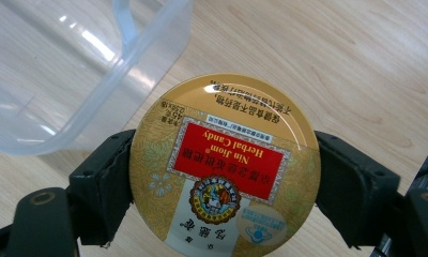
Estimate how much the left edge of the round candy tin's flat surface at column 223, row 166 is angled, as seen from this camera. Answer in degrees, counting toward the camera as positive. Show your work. Normal (right, down, forward): [0.03, 0.04, -1.00]
Result: 4
